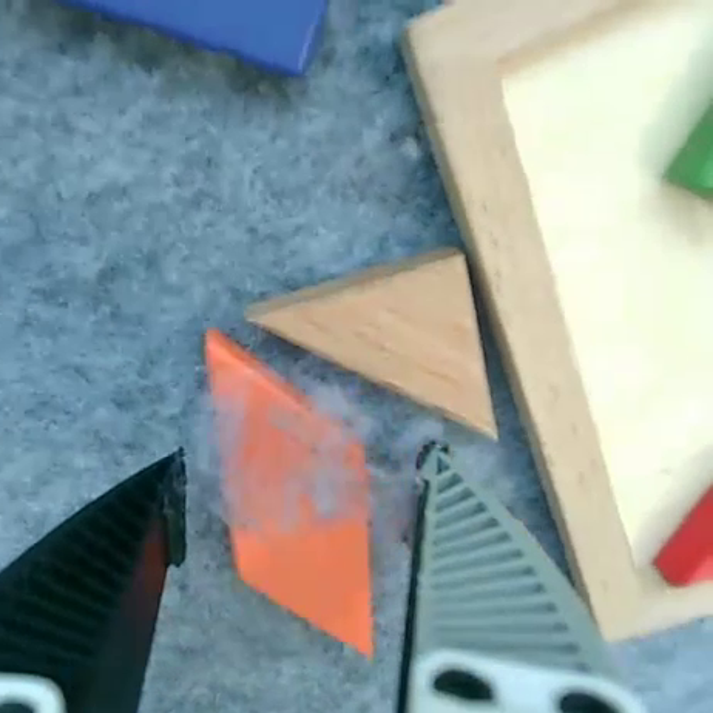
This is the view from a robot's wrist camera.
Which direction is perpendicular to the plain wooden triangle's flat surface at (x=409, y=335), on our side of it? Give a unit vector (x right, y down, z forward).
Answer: (0.13, 0.35, -0.93)
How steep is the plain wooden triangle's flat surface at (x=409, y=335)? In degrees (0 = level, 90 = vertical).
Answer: 2°
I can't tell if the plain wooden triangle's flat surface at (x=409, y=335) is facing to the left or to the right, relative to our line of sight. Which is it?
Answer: To the right
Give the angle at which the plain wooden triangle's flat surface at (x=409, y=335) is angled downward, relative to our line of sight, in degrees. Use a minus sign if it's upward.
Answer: 19
